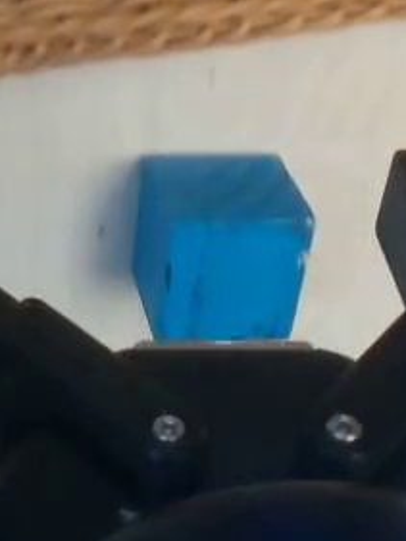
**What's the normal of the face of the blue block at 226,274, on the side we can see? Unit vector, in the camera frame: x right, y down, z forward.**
(0.20, 0.52, -0.83)

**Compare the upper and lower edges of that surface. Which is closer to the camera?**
The upper edge.

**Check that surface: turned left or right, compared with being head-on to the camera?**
Right.

